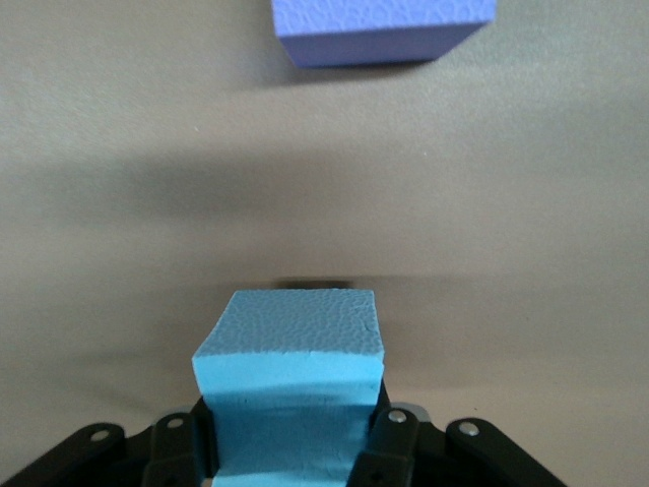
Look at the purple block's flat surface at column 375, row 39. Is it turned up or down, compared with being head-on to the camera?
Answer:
Down
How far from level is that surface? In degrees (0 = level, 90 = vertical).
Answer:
90°
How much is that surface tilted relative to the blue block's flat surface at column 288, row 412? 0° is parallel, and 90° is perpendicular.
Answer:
90°
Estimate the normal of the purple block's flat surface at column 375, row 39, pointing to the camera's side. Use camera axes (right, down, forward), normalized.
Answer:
(0.05, 0.96, 0.27)
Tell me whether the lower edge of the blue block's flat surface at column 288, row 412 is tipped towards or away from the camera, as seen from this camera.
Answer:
Away
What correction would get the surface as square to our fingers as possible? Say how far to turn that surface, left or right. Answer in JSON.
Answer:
{"turn": "none", "degrees": 0}
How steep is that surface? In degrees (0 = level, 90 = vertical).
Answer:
3°
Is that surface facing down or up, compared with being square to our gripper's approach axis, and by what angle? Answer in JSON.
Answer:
{"direction": "down", "degrees": 10}
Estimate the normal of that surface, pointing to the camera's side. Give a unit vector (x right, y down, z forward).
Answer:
(0.01, 0.27, -0.96)
